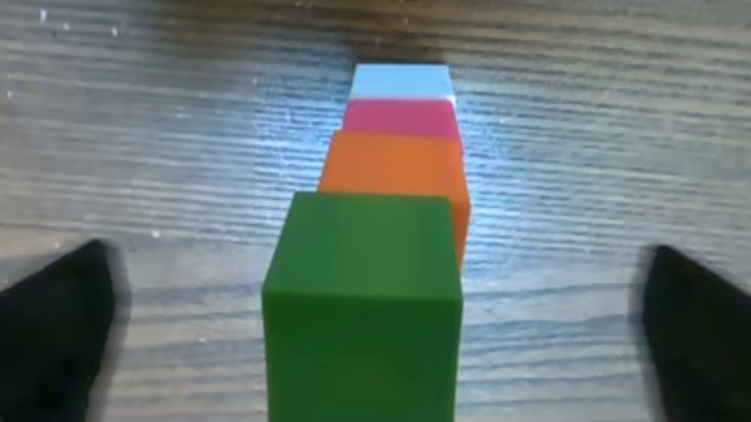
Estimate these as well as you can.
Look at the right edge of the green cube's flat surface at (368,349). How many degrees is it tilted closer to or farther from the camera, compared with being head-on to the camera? Closer by 5 deg
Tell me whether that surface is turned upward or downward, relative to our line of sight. Down
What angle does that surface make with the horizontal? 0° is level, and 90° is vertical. 2 deg
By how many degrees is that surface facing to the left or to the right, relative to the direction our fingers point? Left by 3 deg
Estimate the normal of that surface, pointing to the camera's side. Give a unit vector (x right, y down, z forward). (-0.06, 0.47, -0.88)
